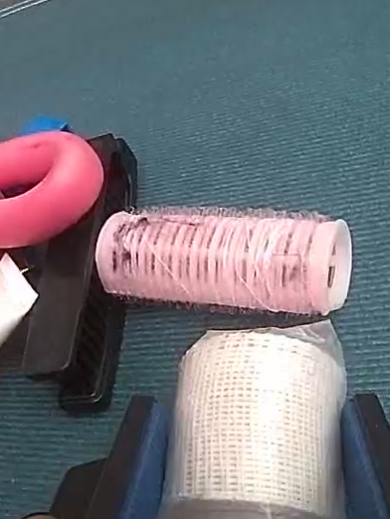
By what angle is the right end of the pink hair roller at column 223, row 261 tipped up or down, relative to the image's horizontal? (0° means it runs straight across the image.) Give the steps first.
Ends: right column 351, row 268; left column 95, row 253
Result: 3 degrees down.
